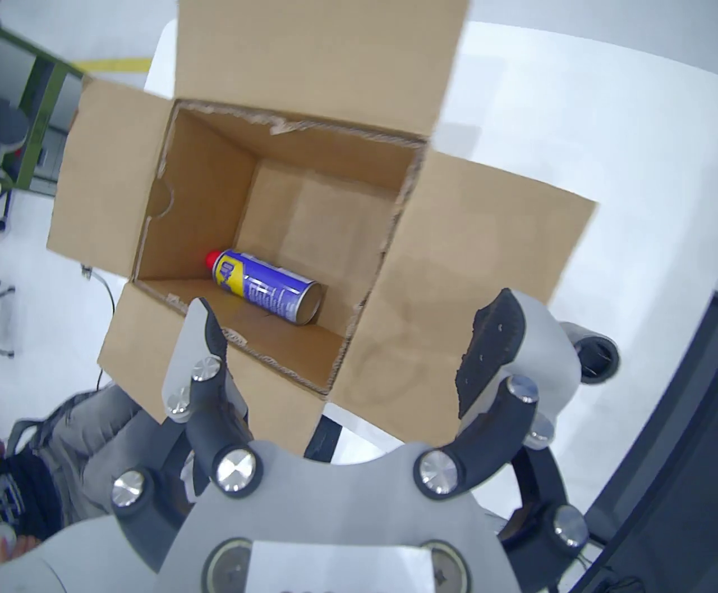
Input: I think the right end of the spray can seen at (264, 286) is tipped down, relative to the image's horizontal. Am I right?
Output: Yes.
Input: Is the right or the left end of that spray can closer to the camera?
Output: Right.
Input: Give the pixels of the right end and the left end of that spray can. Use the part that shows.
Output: (316, 310) and (205, 258)
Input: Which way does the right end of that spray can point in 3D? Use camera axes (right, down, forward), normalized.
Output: x=0.89, y=0.38, z=-0.25
